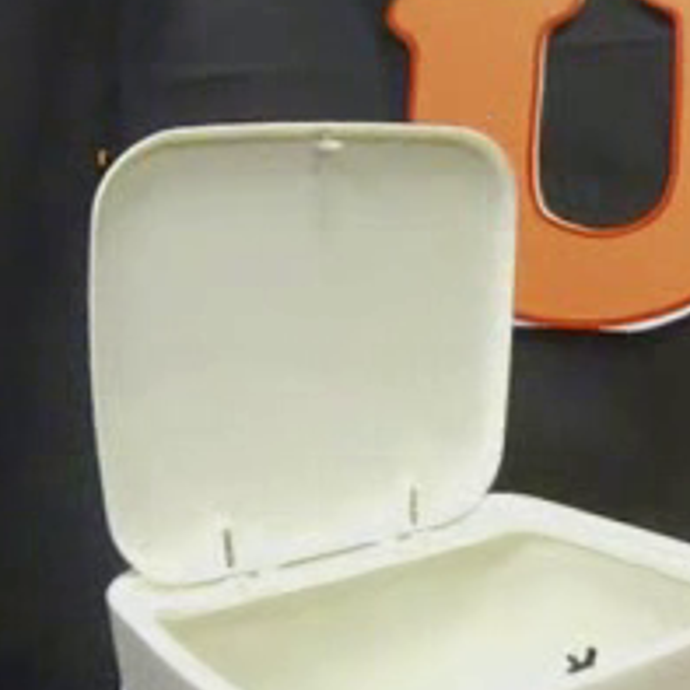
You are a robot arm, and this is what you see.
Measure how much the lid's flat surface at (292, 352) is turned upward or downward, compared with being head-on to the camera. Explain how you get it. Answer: Normal (right, down, forward): (0.52, 0.14, -0.84)
Result: Down by 9°.
